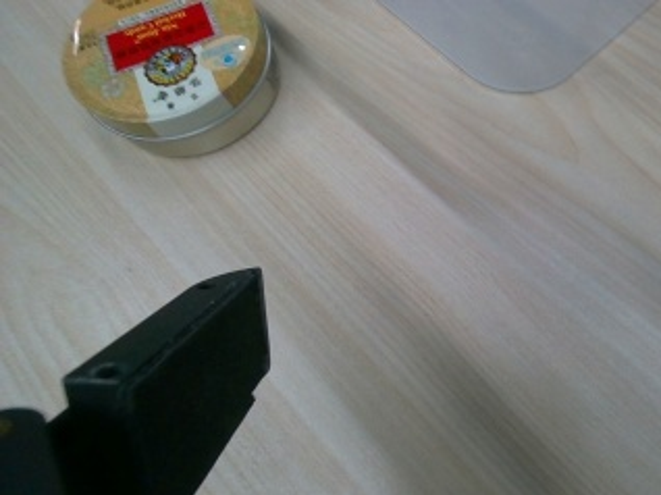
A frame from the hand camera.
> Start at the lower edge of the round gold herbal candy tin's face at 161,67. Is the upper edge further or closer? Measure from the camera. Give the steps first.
Normal (right, down, forward): (-0.24, -0.33, -0.91)
Result: Further
